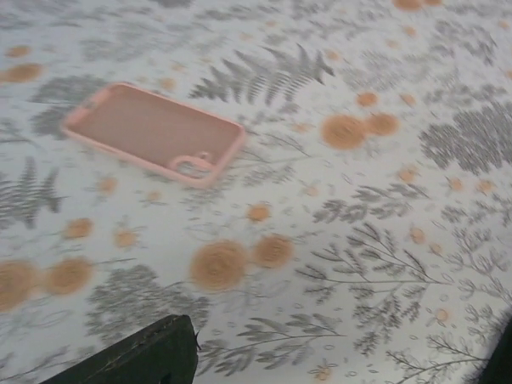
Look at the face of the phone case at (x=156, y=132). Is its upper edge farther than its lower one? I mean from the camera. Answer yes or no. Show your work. Normal (right, down, forward): x=-0.14, y=-0.55, z=-0.83
Result: Yes
